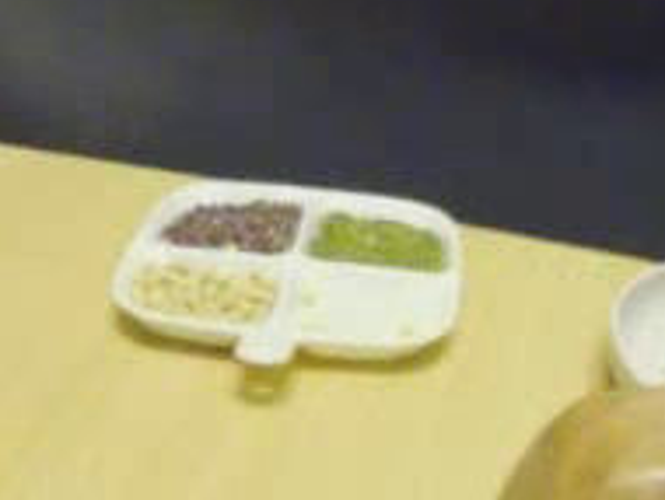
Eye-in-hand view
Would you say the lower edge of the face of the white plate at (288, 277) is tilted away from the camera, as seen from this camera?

no

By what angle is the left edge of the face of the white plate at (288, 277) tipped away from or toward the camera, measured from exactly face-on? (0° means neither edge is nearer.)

toward by 8 degrees

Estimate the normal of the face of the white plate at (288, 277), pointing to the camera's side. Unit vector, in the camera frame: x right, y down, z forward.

(0.09, -0.88, -0.47)

